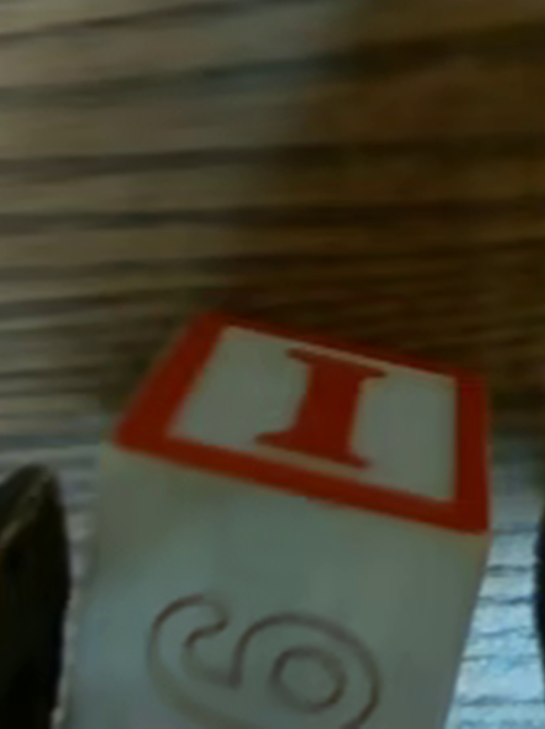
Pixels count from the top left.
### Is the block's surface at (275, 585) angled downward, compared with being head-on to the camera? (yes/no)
Yes.

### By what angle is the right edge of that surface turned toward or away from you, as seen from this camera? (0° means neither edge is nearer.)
Toward by 7 degrees.

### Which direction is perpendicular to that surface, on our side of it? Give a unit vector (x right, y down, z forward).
x=-0.12, y=0.26, z=-0.96

